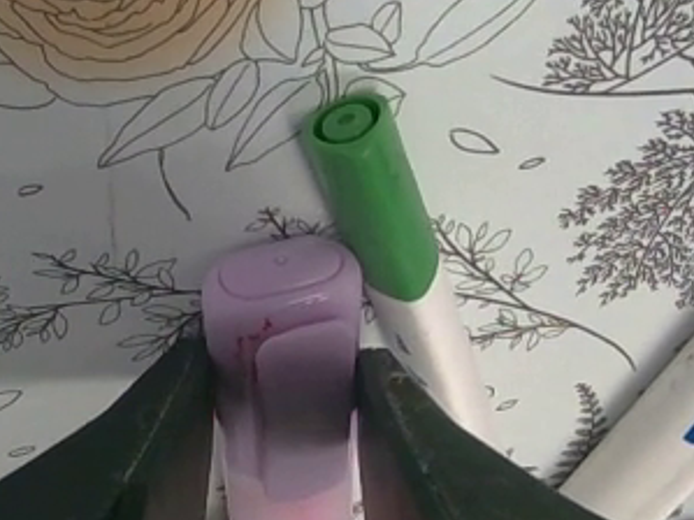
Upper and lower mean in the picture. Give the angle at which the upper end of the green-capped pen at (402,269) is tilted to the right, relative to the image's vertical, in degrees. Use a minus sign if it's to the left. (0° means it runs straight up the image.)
-22
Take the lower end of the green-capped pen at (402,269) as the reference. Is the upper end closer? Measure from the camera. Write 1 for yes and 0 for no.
1
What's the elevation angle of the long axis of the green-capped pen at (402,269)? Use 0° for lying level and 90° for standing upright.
1 degree
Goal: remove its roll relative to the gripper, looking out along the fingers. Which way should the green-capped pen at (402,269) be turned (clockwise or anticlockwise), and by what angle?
Turn it clockwise by 20 degrees
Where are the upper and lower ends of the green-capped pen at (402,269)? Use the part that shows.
(334,101) and (471,440)
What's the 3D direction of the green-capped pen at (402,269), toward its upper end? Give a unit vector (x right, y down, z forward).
x=-0.30, y=-0.66, z=-0.69
